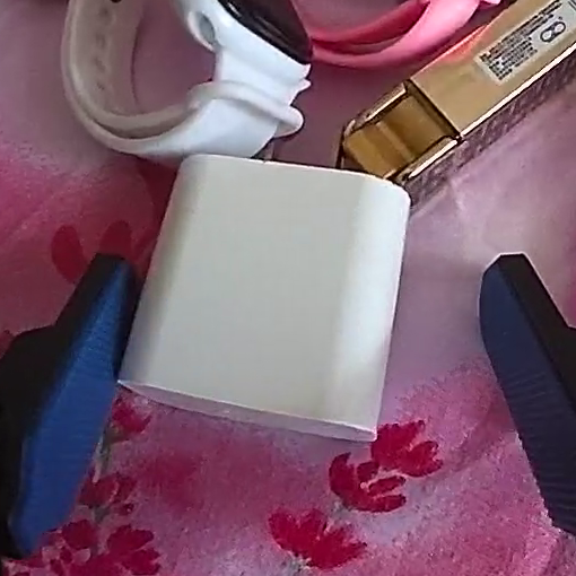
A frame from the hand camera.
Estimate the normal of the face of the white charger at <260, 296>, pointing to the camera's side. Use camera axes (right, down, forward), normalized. [-0.16, -0.26, -0.95]
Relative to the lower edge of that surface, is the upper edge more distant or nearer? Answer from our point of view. more distant
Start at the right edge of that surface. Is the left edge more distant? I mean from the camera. yep
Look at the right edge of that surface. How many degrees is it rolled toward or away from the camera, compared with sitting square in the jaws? toward the camera by 8°
